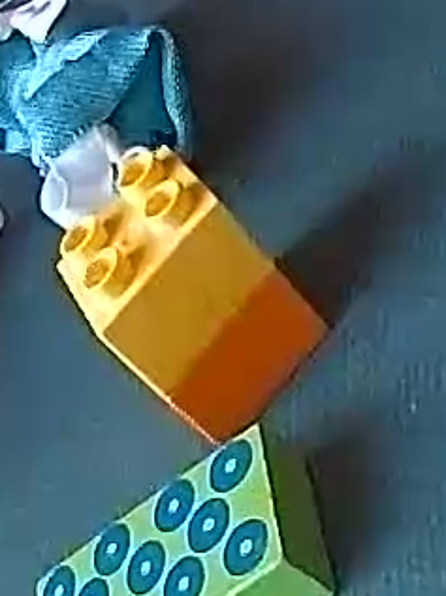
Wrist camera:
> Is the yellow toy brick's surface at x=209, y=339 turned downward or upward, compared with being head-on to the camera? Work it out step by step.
Normal (right, down, forward): [0.36, 0.40, -0.84]
Result: Downward.
